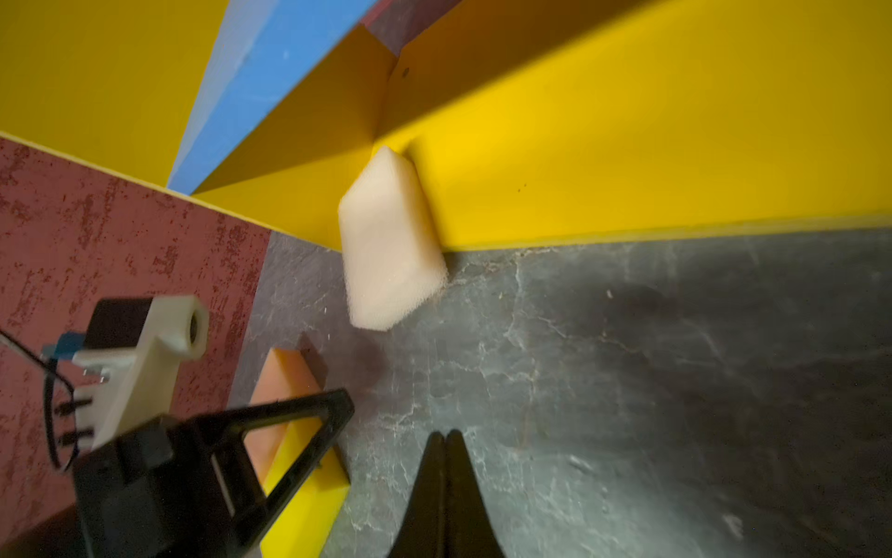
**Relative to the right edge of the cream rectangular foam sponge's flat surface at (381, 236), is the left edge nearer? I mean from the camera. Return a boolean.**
False

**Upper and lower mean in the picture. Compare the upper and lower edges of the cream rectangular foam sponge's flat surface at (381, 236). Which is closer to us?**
Lower.

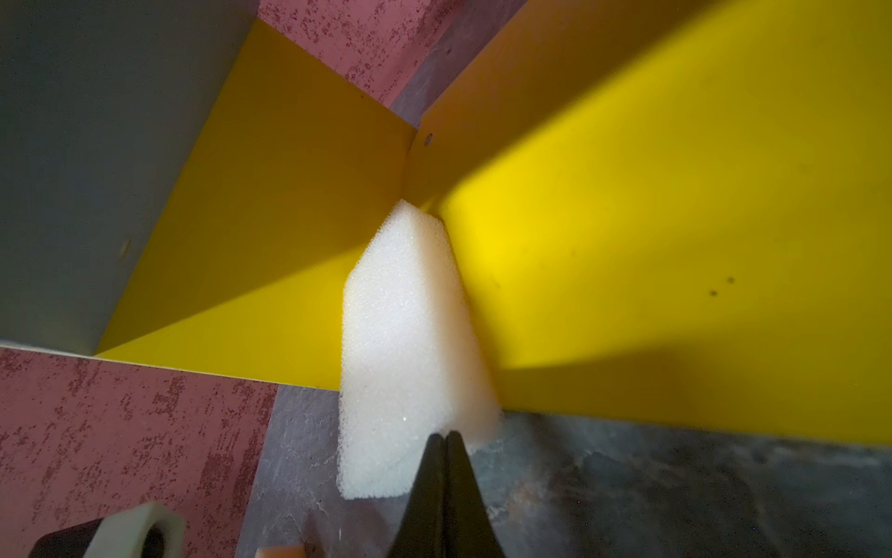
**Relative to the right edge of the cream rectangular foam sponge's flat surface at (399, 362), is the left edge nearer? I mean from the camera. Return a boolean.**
False

